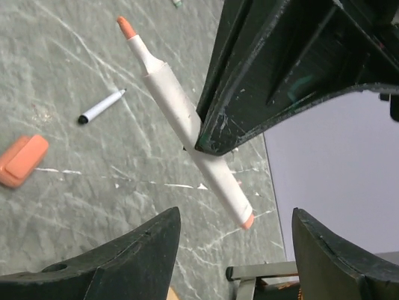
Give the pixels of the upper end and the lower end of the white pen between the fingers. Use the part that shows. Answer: (119, 17) and (249, 227)
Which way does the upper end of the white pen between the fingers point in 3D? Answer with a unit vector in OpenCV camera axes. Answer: x=-0.49, y=-0.79, z=-0.36
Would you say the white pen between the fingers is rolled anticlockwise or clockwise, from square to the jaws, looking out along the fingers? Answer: anticlockwise
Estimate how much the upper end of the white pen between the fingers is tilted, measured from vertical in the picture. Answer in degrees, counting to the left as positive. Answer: 32
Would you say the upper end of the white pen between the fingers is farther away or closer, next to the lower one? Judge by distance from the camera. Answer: closer
